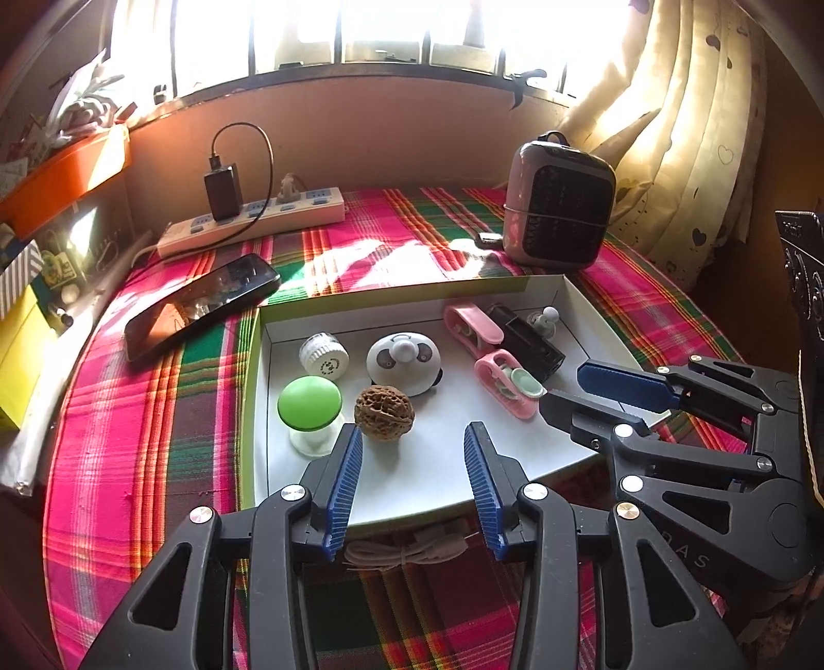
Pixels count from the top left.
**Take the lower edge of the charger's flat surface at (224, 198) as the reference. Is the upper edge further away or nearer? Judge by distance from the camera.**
nearer

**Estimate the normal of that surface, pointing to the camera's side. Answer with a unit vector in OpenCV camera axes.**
[0.37, 0.67, -0.64]

